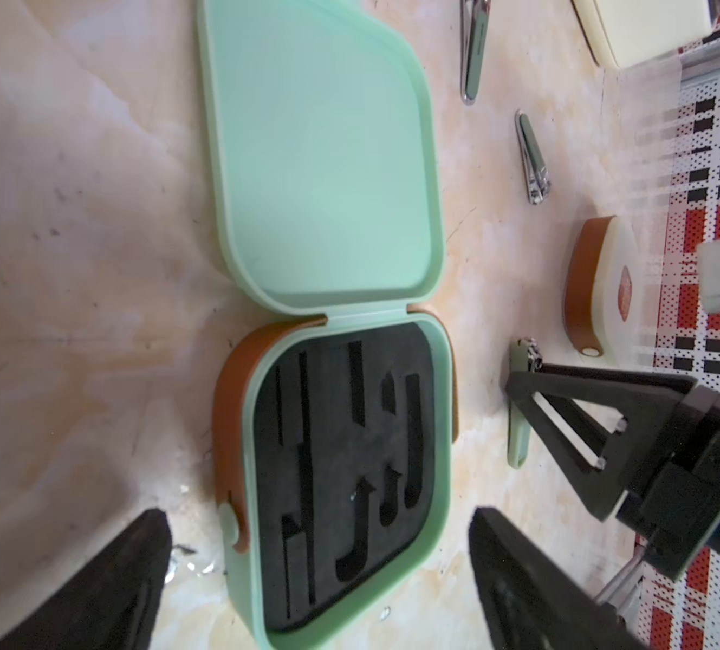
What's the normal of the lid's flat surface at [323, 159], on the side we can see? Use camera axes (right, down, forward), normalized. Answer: x=0.70, y=0.03, z=-0.71
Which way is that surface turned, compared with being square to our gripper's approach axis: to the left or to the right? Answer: Right
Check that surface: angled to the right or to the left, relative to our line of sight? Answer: Right
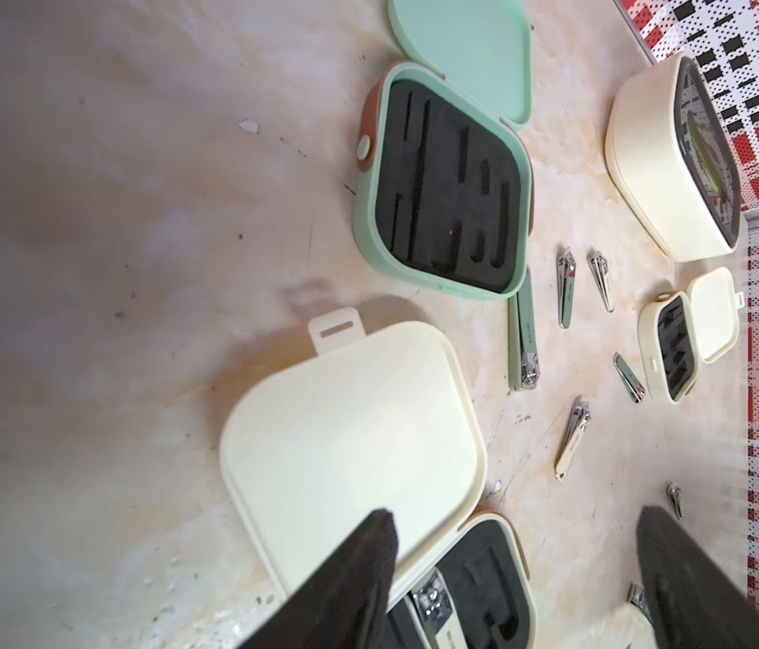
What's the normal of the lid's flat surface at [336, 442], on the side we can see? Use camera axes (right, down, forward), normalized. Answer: x=0.41, y=-0.06, z=-0.91
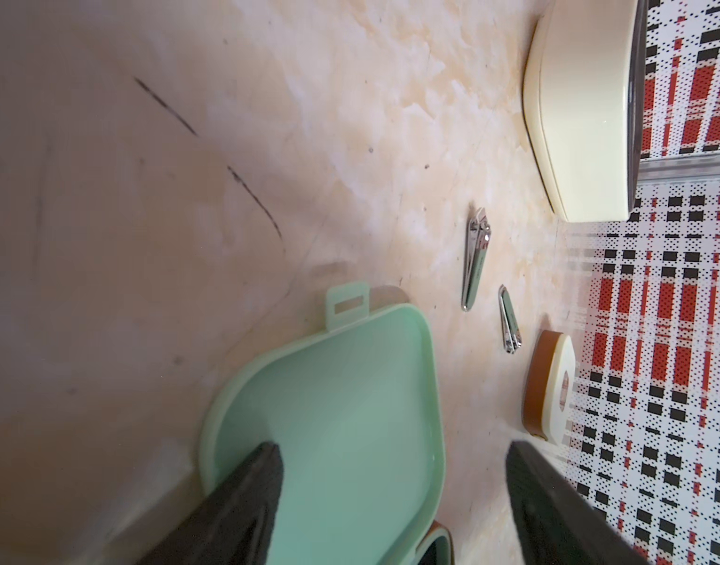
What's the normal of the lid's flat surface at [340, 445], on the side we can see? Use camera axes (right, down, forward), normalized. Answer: x=0.71, y=0.08, z=-0.70
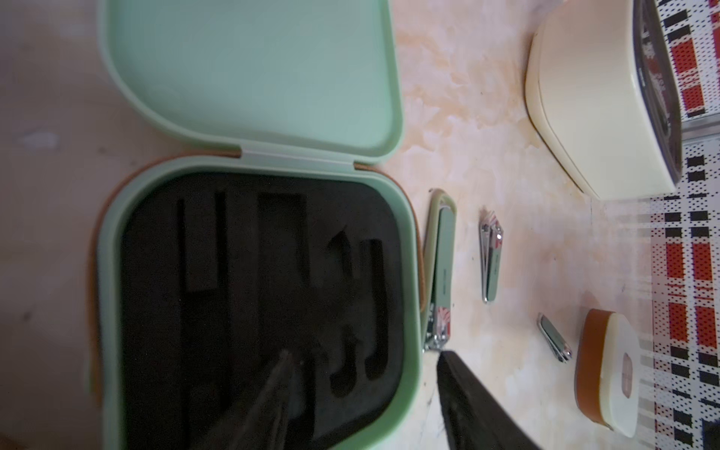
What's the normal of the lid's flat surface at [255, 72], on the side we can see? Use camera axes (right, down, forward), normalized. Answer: x=0.52, y=-0.05, z=-0.85
